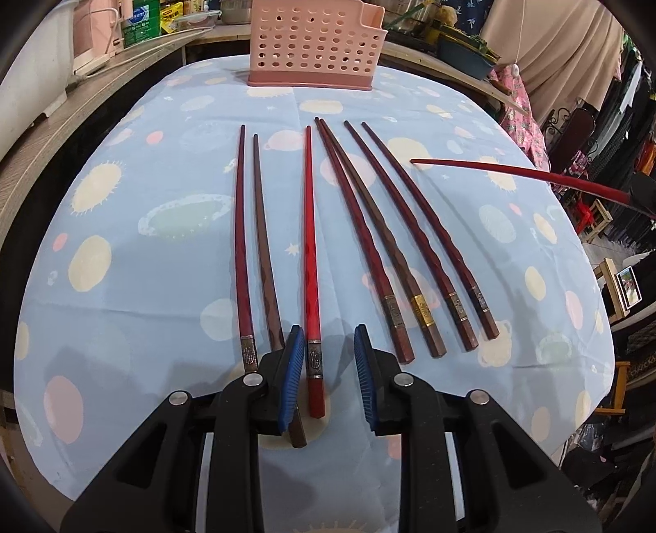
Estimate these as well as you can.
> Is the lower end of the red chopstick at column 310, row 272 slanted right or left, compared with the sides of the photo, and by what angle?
Right by 2 degrees
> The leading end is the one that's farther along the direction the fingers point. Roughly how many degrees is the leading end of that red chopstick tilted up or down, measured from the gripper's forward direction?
Up by 46 degrees
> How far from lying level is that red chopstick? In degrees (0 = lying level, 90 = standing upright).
0 degrees
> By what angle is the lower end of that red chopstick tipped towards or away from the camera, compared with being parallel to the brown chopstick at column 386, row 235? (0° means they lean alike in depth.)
Towards the camera by 2 degrees
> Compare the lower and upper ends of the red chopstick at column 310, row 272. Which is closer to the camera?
The lower end
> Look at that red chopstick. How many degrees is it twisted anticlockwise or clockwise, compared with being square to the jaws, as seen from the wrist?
Anticlockwise by 5 degrees
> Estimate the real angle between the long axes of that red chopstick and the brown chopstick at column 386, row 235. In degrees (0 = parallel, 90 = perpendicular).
14 degrees
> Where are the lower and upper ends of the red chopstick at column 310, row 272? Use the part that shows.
column 317, row 418 and column 308, row 126
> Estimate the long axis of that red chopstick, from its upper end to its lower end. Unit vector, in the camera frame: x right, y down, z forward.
x=0.06, y=0.88, z=-0.47
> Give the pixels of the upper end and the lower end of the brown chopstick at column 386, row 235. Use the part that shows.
column 321, row 119 and column 440, row 356
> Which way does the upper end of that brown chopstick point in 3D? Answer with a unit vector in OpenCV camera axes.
x=-0.30, y=-0.85, z=0.42
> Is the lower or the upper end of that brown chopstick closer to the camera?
The lower end
